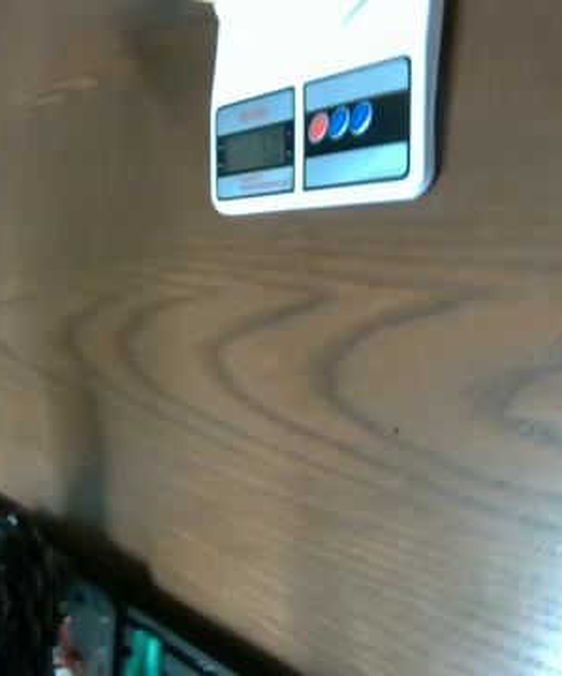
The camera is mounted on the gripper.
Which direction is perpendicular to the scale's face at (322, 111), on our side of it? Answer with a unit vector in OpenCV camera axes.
(-0.73, 0.07, -0.68)
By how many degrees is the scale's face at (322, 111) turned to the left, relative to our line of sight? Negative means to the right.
44
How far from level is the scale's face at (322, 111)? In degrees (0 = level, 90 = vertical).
7°.
